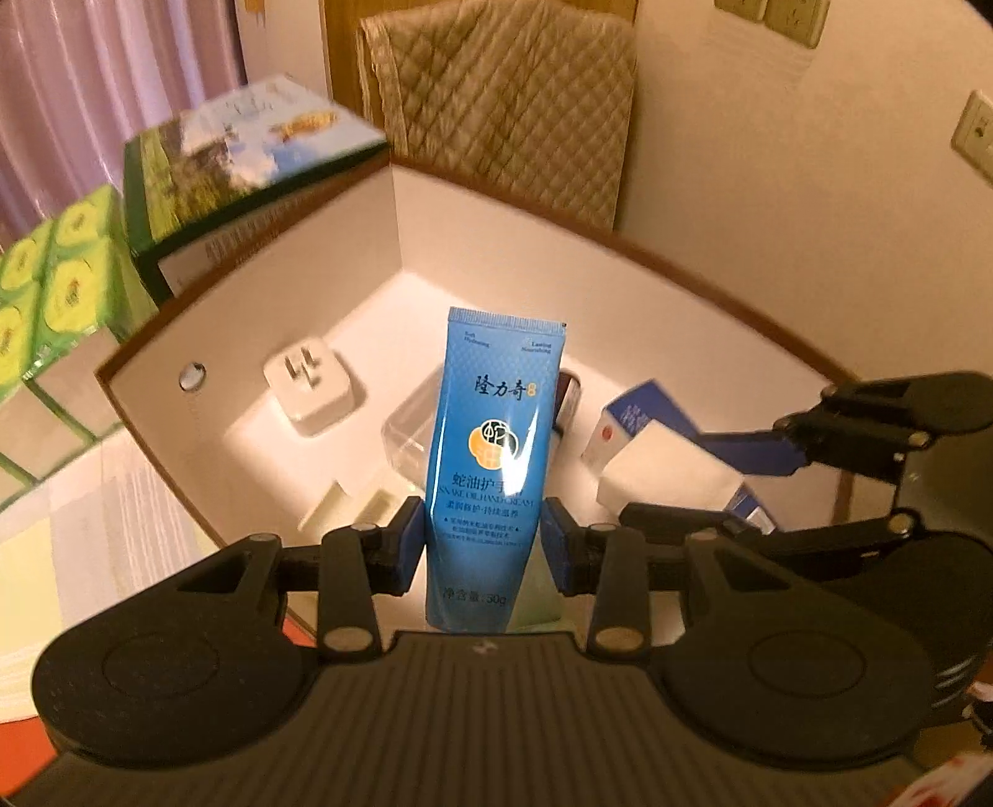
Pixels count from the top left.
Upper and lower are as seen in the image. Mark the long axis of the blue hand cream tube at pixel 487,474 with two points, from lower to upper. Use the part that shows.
464,633 and 508,314

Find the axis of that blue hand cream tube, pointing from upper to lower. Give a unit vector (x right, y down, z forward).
x=-0.13, y=0.98, z=-0.16

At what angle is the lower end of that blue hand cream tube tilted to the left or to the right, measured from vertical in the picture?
left by 8 degrees

